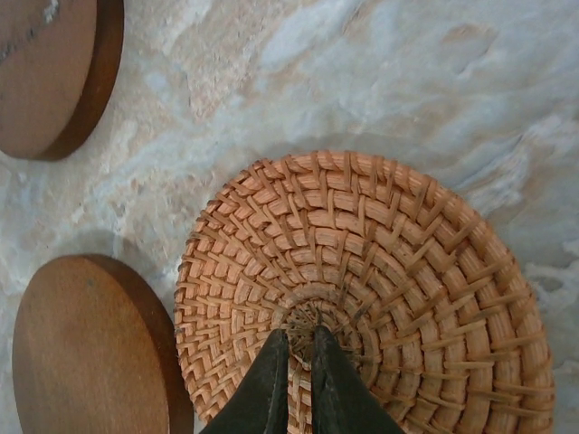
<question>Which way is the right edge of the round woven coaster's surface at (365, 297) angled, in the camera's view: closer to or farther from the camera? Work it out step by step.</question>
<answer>Normal (right, down, forward): x=-0.52, y=0.03, z=-0.86
Result: Closer to the camera.</answer>
